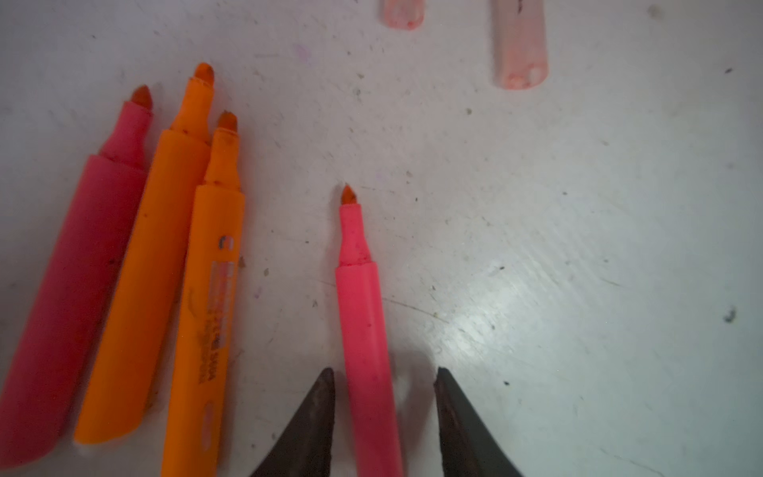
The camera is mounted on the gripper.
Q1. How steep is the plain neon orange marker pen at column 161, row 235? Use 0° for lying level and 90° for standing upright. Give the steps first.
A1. Ends: lower column 106, row 442; upper column 206, row 64
Axis, upper to lower (right, down, forward): x=-0.23, y=0.97, z=-0.04
Up: x=0.05, y=-0.03, z=-1.00
Result: 0 degrees

